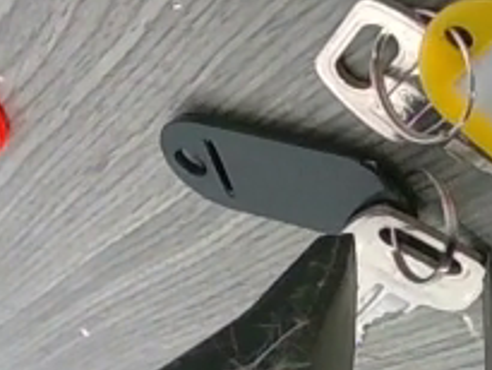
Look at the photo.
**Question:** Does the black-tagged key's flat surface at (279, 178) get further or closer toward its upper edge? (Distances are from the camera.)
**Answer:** closer

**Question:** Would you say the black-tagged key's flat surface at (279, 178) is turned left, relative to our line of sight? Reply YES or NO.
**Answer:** YES

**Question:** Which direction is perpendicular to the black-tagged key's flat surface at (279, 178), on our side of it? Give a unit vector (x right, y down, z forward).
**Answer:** [-0.53, 0.69, -0.49]

